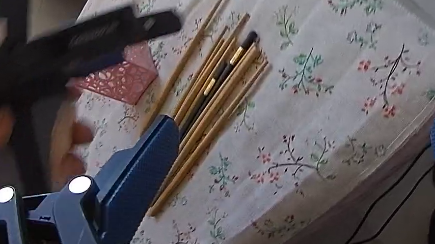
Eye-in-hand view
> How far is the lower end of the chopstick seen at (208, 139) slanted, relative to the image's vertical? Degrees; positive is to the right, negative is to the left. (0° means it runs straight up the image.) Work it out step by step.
Ends: lower (150, 215); upper (267, 61)
Result: -37
